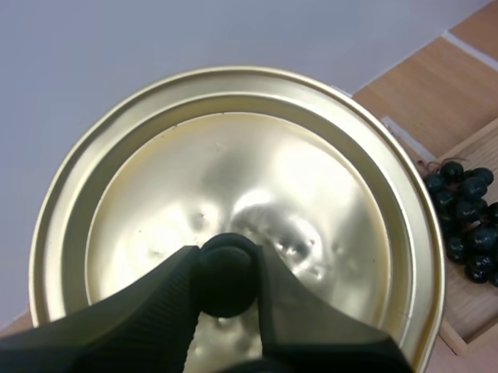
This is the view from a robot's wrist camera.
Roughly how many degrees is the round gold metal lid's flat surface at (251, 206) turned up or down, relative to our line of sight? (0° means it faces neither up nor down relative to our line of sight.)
1° up
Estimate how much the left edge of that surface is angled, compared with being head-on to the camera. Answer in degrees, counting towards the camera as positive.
-5
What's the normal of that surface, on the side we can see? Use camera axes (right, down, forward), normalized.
(-0.09, -0.08, -0.99)
